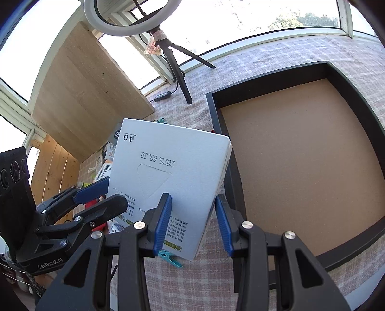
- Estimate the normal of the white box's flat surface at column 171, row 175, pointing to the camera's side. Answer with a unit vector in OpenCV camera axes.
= [-0.34, -0.08, -0.94]
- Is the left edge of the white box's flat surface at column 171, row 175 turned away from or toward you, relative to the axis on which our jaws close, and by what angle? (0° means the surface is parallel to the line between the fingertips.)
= 20 deg away from me
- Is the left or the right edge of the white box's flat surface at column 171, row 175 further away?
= the left edge
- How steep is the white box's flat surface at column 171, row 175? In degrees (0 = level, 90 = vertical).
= 22 deg
